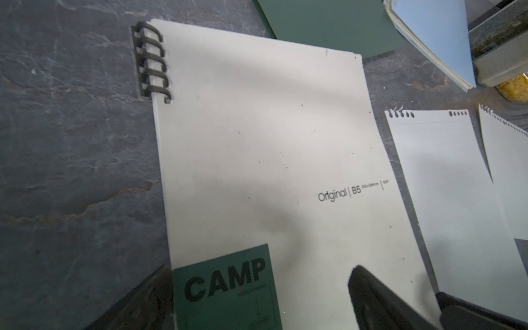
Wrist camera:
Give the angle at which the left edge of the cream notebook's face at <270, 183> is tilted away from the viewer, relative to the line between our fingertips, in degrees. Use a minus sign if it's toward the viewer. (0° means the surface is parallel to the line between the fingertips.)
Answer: -21
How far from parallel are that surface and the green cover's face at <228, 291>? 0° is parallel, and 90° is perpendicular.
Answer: 2 deg
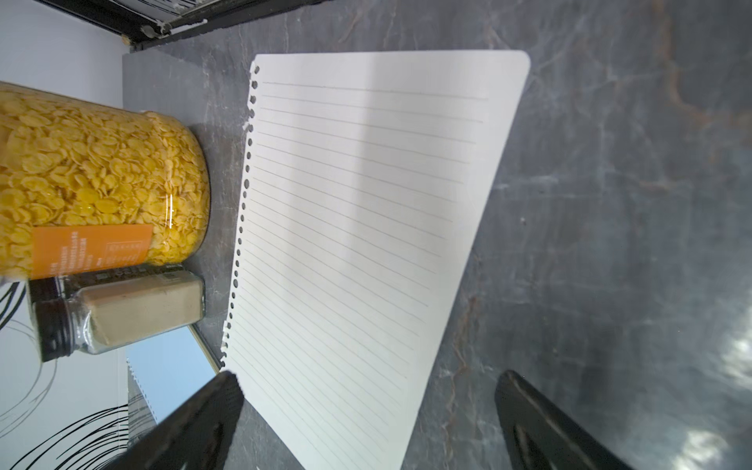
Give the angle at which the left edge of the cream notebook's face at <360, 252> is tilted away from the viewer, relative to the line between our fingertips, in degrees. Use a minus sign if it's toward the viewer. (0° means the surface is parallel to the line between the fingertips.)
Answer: 35
